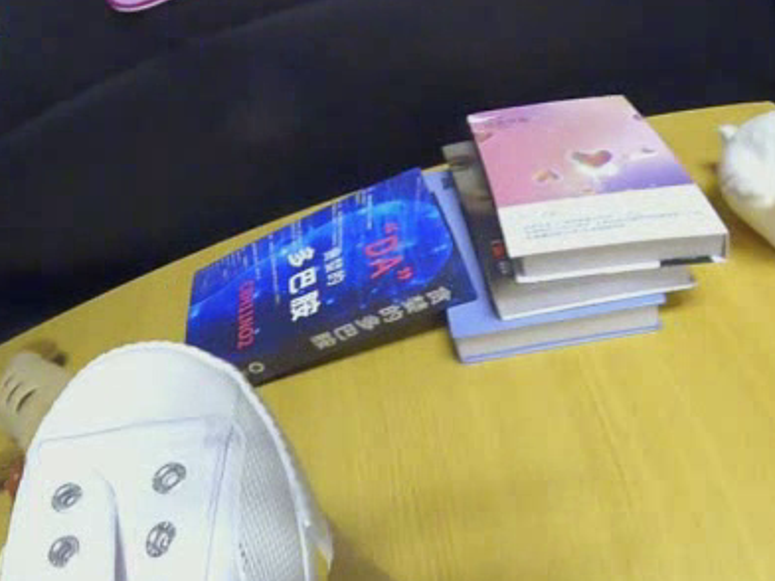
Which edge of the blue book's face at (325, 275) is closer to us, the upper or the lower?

The lower edge

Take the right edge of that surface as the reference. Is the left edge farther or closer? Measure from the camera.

Farther

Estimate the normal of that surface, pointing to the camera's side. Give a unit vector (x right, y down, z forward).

[-0.43, -0.65, -0.63]

